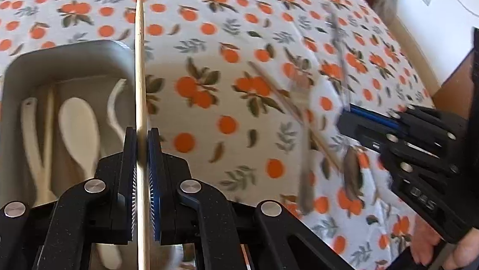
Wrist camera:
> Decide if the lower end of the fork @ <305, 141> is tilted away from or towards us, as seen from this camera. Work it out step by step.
Ends: lower <304, 214>; upper <296, 68>
Axis, upper to lower (right, down, forward): (-0.04, 0.90, -0.43)
Result: Towards.
